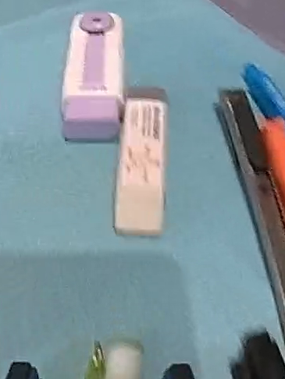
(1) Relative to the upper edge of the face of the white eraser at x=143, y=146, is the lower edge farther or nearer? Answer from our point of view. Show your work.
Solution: Normal (right, down, forward): [0.06, -0.64, -0.77]
Result: nearer
